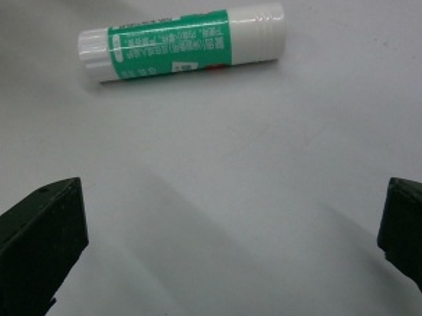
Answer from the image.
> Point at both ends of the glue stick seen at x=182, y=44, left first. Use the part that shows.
x=80, y=61 and x=285, y=28
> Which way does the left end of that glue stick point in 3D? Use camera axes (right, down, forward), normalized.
x=-0.99, y=0.14, z=0.03
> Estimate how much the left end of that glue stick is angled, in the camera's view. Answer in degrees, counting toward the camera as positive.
-4
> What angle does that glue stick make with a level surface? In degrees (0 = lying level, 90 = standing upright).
1°.
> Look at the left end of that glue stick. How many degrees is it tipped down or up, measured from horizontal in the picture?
Down by 9°.
